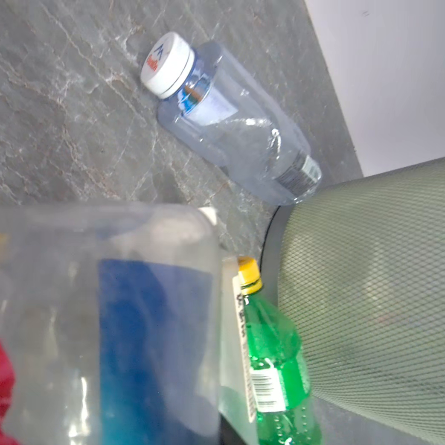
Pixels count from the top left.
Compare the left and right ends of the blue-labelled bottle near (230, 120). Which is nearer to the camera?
The left end
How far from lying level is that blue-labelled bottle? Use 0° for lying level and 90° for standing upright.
3 degrees
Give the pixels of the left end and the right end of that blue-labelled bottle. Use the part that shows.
(153, 46) and (309, 197)
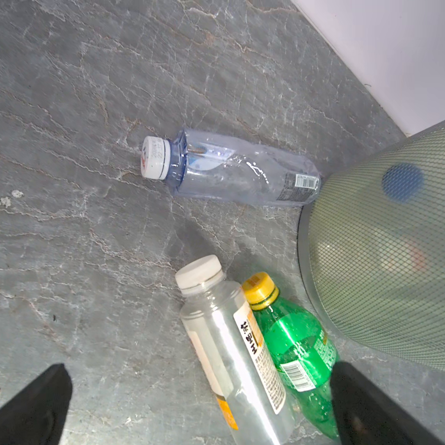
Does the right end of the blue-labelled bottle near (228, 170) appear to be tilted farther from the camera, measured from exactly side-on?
Yep
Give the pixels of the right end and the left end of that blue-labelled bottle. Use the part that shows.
(320, 185) and (141, 156)
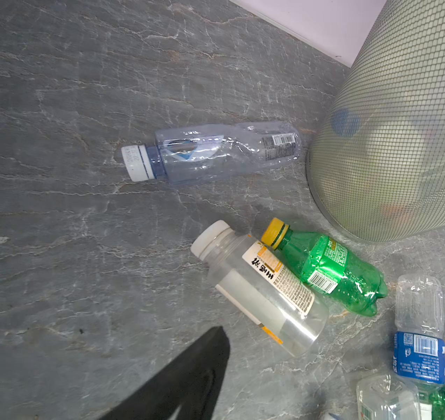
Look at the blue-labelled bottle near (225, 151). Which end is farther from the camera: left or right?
The right end
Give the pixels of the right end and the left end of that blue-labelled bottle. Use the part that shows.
(301, 142) and (125, 164)
